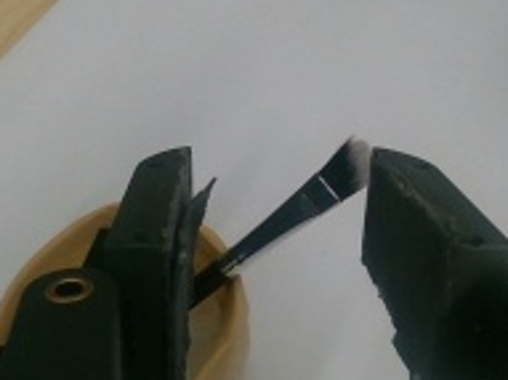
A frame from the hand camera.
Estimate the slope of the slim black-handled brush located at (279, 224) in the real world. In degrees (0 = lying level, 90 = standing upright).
39 degrees

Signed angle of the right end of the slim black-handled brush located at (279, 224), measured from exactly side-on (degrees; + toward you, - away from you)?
25

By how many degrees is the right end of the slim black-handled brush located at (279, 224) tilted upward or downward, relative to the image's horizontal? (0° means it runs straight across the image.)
up by 38 degrees

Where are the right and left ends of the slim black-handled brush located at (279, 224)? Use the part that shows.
(372, 152) and (186, 296)

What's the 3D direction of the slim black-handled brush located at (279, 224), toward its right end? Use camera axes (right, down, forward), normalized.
(0.71, -0.58, -0.40)

